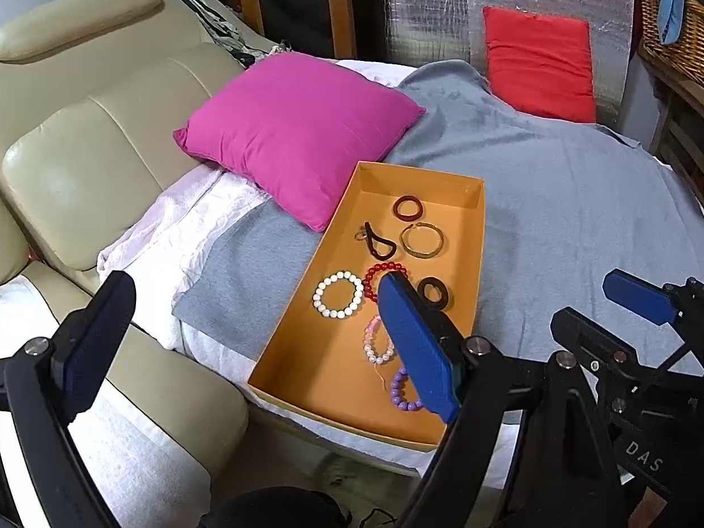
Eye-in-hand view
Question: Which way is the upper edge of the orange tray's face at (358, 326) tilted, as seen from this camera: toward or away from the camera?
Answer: Away

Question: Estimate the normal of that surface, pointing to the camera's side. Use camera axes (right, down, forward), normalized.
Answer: [-0.01, -0.58, -0.81]

